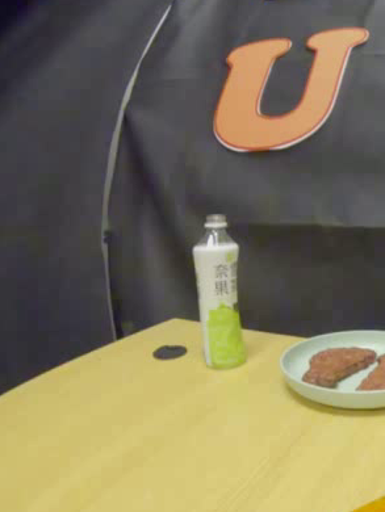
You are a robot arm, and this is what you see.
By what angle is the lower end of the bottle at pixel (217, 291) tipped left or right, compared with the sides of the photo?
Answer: right by 5 degrees
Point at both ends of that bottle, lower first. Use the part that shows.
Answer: (228, 368) and (215, 214)
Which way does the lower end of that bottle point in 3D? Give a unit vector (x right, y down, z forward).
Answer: [0.07, 1.00, 0.06]
